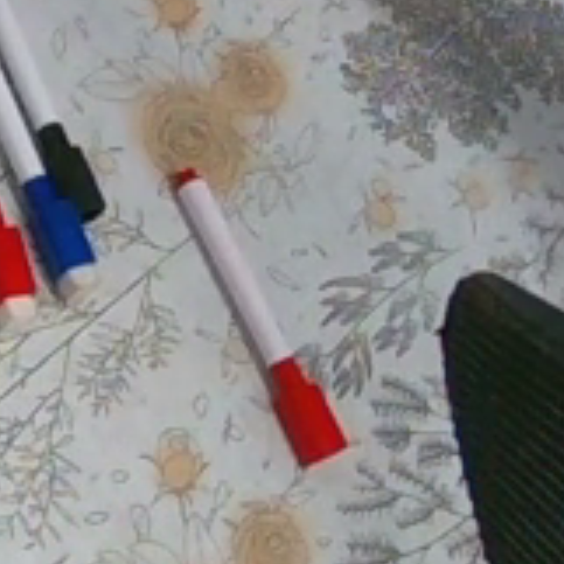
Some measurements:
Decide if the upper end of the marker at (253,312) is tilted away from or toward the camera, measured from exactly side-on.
Away

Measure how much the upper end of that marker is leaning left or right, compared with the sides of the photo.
27 degrees left

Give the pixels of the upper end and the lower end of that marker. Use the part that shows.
(182,170) and (327,459)

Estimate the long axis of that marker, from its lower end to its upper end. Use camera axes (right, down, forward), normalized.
[-0.44, -0.88, 0.16]

